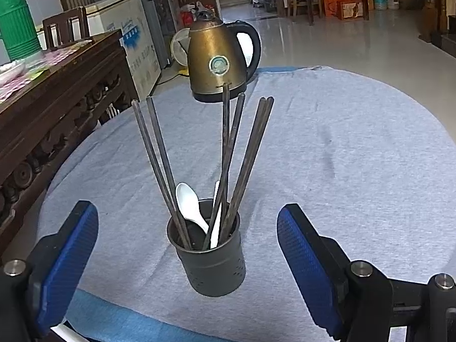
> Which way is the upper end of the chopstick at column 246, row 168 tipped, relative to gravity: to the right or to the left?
right
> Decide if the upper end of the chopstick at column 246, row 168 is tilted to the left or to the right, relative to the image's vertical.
right
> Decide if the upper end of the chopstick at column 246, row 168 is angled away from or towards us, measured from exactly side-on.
towards
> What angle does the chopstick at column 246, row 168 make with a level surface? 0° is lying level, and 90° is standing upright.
57°
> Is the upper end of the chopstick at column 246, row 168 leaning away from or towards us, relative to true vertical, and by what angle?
22° away
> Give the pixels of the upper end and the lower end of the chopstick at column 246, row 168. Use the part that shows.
column 267, row 96 and column 222, row 239
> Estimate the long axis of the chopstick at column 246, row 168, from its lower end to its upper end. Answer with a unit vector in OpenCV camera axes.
(0.28, -0.92, -0.26)
